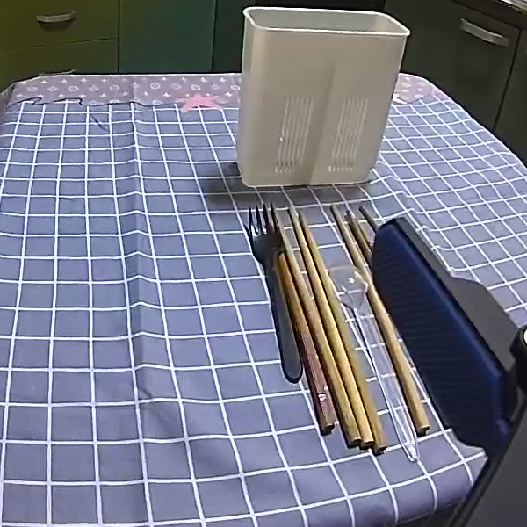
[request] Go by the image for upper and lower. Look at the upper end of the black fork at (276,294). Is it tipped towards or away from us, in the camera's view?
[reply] away
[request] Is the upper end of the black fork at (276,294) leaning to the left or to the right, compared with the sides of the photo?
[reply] left
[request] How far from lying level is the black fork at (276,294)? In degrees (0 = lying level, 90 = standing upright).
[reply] 1 degree
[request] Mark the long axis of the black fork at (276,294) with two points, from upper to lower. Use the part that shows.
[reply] (256,206) and (294,382)
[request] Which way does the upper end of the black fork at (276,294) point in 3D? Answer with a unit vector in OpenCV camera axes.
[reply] x=-0.15, y=-0.68, z=0.71
